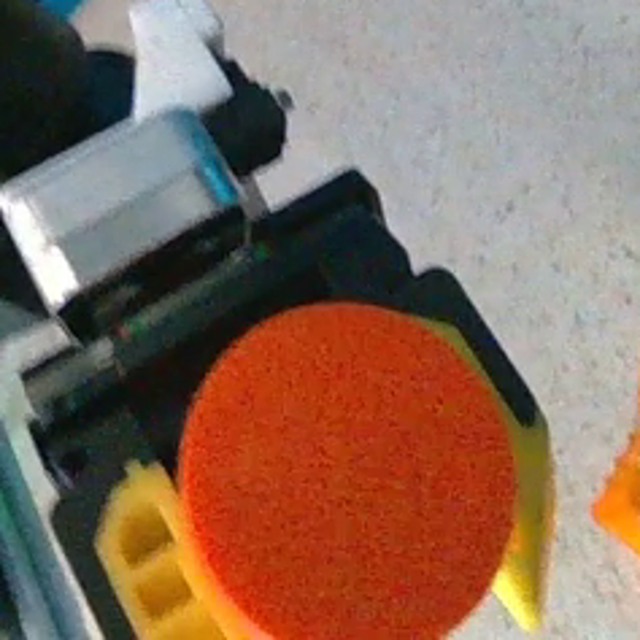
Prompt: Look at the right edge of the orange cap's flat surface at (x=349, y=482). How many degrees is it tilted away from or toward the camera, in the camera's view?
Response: away by 3 degrees

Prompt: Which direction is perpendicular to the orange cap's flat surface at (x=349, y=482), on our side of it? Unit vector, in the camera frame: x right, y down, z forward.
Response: x=0.04, y=-0.24, z=-0.97

